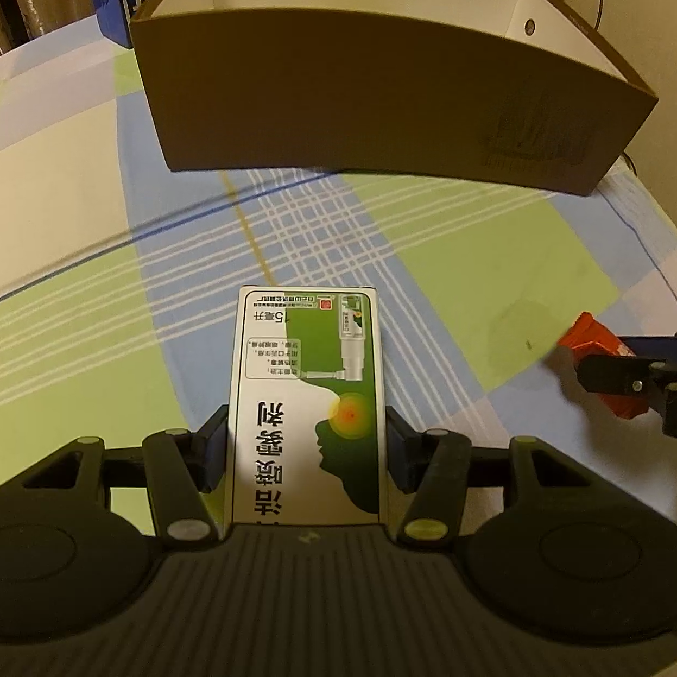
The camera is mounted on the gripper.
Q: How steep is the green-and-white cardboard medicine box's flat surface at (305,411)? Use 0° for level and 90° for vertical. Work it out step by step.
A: Normal (right, down, forward): x=0.09, y=-0.39, z=-0.91
Up: x=0.11, y=-0.36, z=-0.92
Result: 2 degrees
